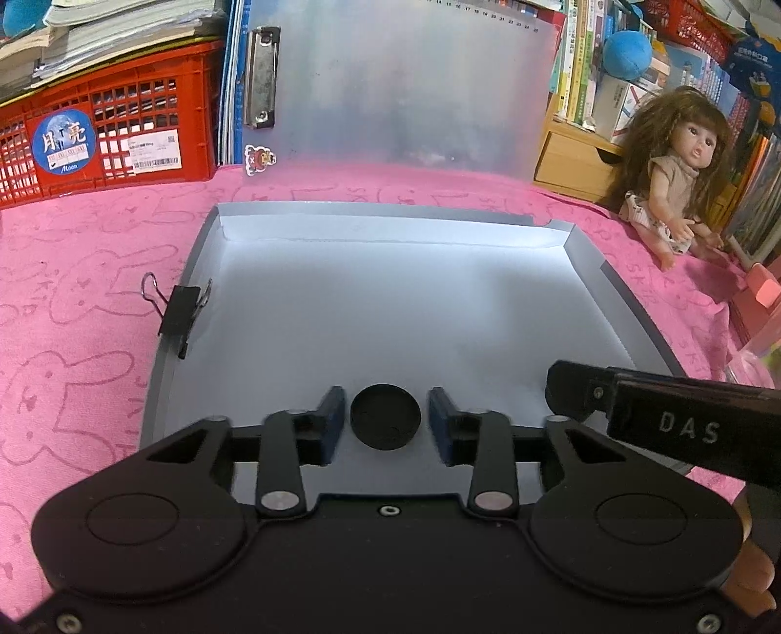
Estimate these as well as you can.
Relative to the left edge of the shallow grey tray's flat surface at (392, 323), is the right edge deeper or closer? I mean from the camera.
deeper
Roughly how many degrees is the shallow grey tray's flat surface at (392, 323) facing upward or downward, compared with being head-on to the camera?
41 degrees upward
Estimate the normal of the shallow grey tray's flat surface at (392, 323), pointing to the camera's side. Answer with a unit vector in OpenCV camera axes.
[0.16, -0.66, -0.74]
